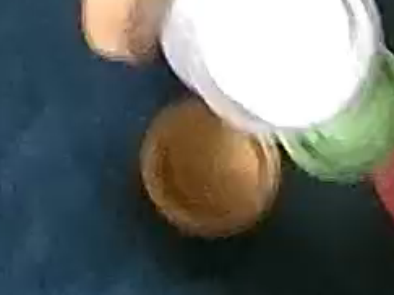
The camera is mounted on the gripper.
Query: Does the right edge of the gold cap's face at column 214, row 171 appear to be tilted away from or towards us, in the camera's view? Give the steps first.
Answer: Normal (right, down, forward): x=-0.36, y=0.08, z=-0.93
Result: towards us
